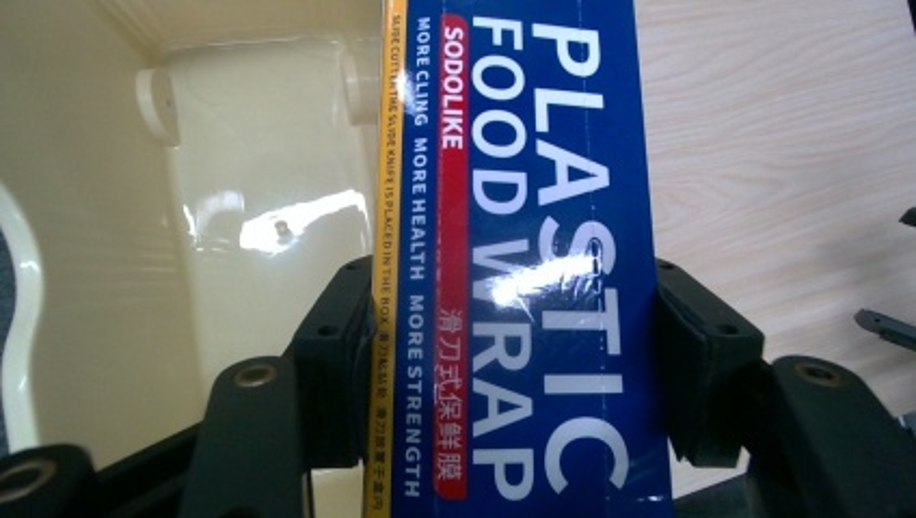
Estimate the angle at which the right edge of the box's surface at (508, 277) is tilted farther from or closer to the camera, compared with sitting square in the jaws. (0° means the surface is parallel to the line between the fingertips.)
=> 5° farther from the camera
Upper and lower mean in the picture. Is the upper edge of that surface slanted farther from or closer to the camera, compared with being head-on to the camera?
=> farther from the camera
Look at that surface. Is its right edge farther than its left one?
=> yes
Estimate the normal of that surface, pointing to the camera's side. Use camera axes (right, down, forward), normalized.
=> (0.10, -0.22, -0.97)
